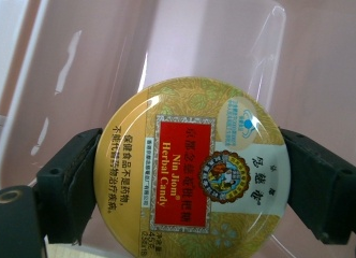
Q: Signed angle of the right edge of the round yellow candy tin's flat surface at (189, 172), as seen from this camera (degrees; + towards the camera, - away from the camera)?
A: -5
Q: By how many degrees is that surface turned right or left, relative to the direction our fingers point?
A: 2 degrees left
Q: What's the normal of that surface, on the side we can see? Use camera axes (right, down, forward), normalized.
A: (0.04, -0.05, -1.00)
